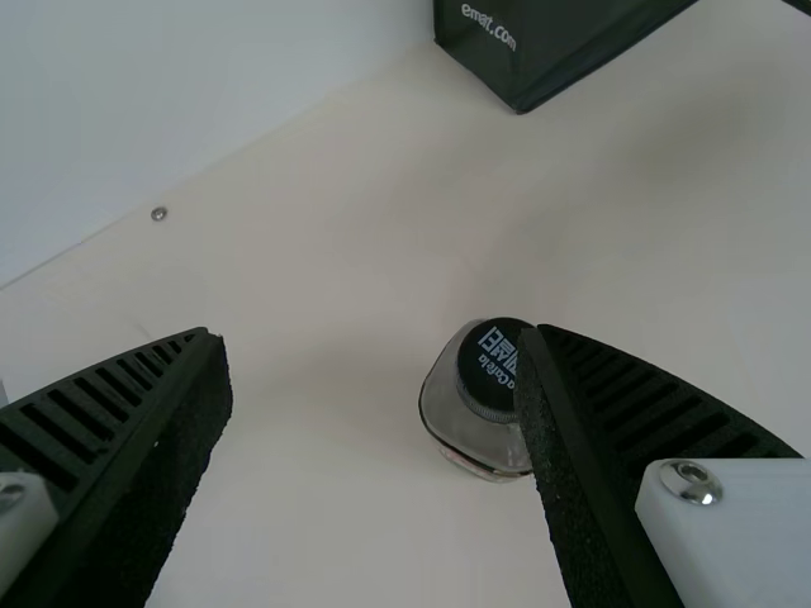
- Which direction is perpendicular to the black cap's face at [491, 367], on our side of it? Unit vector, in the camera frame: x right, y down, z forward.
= x=-0.10, y=-0.37, z=-0.92
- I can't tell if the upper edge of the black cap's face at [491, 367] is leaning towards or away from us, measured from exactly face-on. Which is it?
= Away
